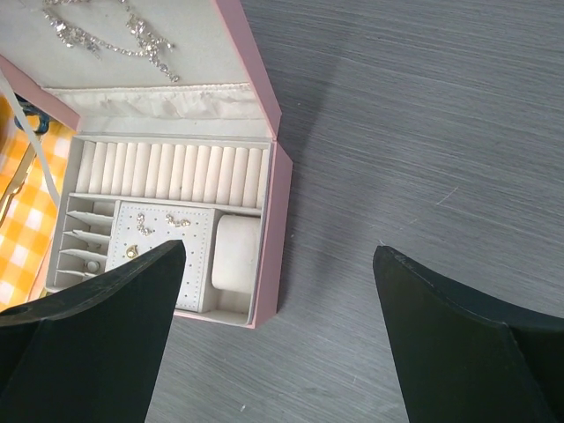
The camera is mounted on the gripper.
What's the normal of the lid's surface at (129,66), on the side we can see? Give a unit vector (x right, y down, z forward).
x=-0.16, y=0.94, z=-0.29
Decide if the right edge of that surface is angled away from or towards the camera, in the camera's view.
towards
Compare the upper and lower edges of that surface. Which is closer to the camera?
upper
